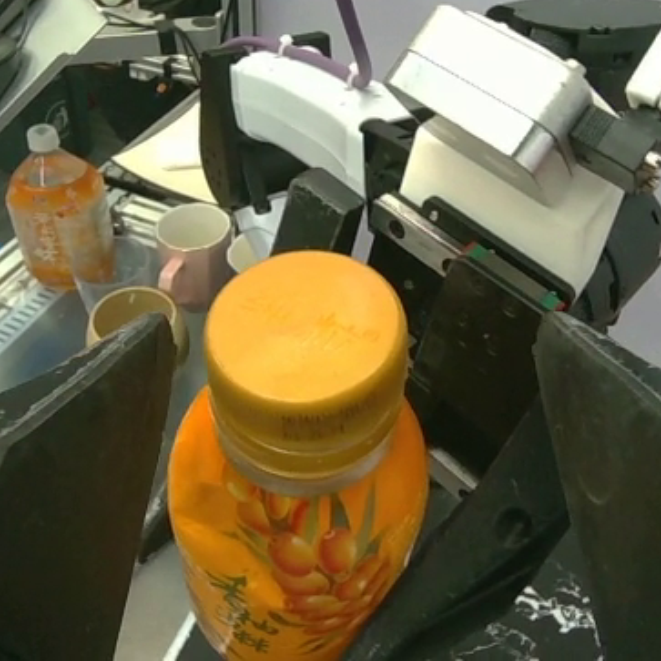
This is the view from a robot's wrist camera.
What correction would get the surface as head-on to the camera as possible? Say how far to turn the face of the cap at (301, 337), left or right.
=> turn it 3° right
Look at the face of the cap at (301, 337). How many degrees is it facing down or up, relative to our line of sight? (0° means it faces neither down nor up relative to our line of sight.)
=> 37° up
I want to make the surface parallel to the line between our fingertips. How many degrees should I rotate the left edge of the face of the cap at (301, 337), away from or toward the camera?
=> turn it 1° away from the camera
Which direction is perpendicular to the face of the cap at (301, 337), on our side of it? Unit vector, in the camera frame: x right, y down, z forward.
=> x=-0.01, y=-0.61, z=-0.79
